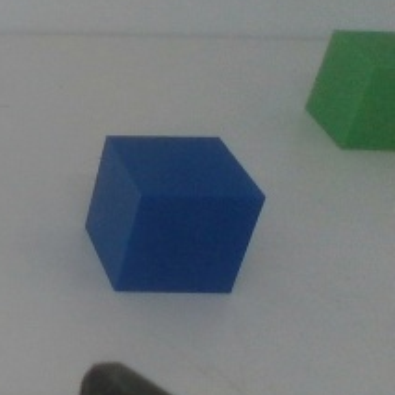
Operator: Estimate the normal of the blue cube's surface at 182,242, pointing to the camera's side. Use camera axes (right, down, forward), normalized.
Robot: (0.29, 0.59, -0.75)
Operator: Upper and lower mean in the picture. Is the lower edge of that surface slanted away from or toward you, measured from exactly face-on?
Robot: away
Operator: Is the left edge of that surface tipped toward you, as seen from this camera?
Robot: yes
